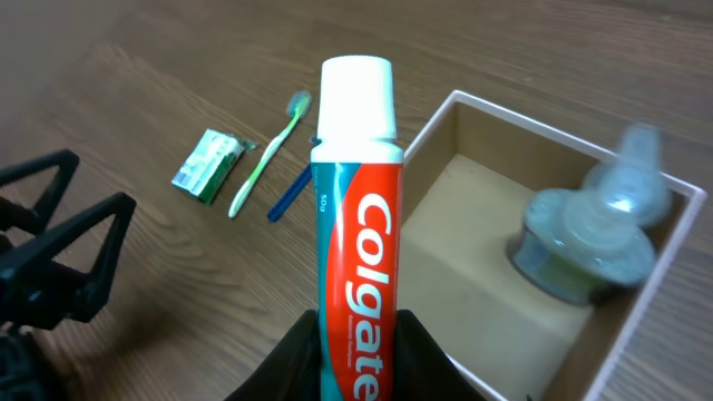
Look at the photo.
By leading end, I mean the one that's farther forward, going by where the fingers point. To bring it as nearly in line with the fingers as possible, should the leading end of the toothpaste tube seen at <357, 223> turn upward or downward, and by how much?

turn it 65 degrees down

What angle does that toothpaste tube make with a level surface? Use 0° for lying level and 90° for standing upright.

24 degrees

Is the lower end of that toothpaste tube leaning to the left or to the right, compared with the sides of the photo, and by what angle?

0 degrees

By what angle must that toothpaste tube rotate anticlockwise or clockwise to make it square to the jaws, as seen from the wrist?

0 degrees

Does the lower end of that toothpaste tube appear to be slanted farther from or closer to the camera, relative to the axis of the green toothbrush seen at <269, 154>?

farther

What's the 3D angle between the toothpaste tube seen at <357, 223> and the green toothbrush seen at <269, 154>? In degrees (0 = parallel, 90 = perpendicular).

33 degrees

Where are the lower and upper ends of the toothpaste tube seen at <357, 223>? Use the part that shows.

<356, 400> and <358, 56>

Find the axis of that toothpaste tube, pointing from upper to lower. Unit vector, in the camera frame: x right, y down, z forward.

[-0.01, 1.00, -0.01]

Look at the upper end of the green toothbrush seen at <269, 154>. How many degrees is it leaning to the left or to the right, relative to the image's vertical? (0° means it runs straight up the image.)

34 degrees right

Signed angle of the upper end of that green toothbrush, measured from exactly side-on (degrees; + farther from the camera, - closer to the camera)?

15

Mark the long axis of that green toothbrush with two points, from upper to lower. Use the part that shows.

<310, 93> and <227, 215>

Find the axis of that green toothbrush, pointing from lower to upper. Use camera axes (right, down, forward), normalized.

[0.48, -0.84, 0.27]

